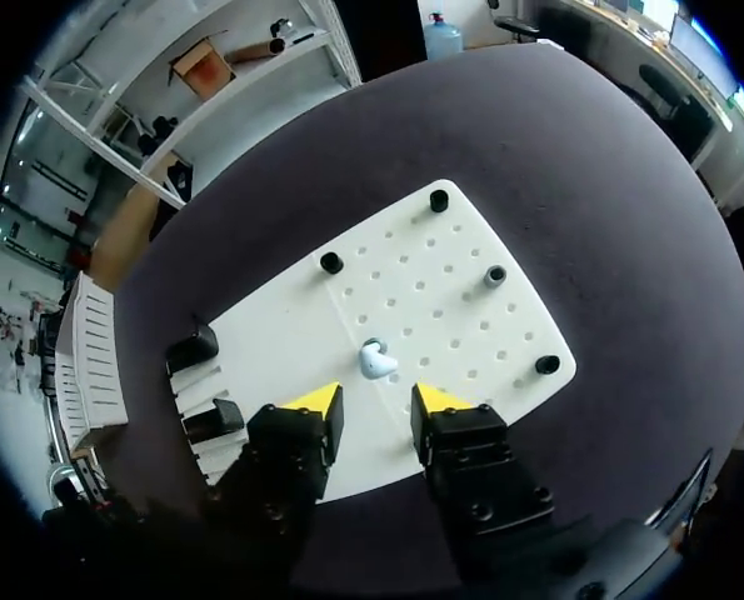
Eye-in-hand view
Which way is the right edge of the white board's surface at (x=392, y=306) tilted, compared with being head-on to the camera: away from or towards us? towards
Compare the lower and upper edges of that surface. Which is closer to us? lower
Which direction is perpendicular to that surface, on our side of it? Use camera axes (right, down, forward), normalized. (-0.24, -0.22, -0.94)
